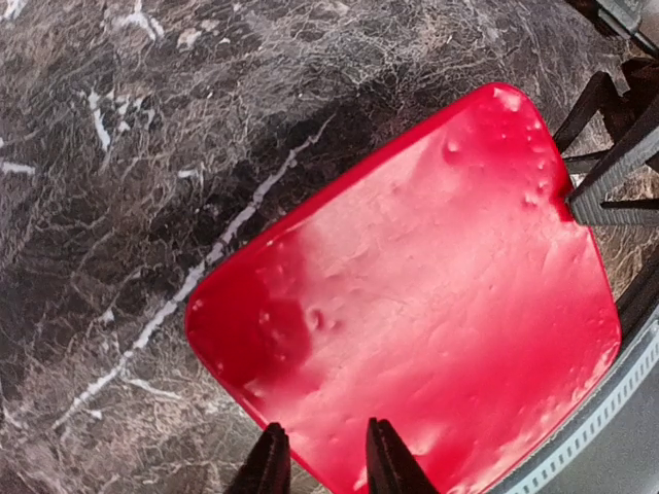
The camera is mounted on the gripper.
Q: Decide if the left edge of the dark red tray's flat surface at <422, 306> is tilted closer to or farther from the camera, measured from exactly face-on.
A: Closer.
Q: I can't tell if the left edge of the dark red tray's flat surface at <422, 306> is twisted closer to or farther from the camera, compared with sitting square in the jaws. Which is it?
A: Closer.
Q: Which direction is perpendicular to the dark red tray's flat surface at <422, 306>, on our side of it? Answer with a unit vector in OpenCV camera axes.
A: [0.16, 0.07, -0.99]
